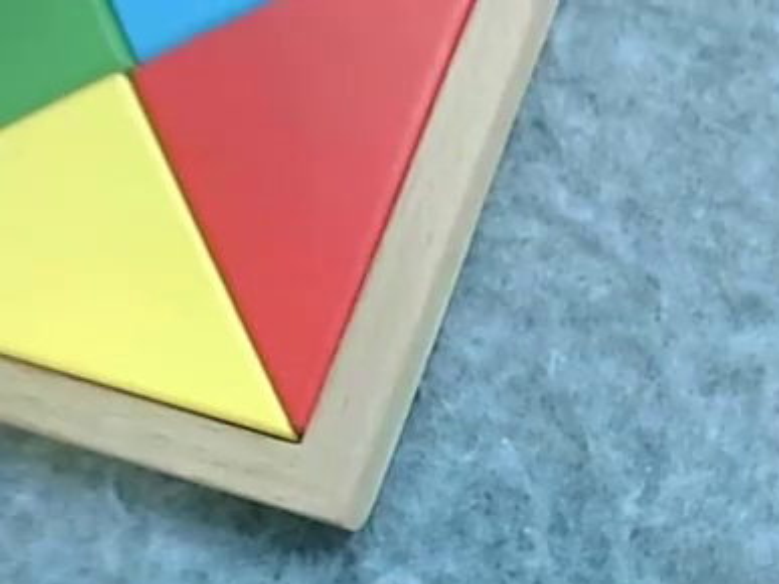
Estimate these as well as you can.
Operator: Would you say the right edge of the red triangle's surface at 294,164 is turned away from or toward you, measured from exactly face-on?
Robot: toward me
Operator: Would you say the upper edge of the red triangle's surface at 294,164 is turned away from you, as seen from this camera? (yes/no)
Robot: yes
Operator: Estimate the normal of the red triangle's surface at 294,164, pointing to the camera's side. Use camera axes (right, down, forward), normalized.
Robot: [-0.26, -0.36, -0.89]
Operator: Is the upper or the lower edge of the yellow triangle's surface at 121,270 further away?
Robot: the upper edge
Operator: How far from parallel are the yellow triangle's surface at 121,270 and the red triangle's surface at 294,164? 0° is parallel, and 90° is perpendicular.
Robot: 1 deg
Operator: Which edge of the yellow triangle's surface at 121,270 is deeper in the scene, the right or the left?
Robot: the left edge
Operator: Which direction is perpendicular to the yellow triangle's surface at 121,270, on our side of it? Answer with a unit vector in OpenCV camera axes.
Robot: [-0.28, -0.36, -0.89]
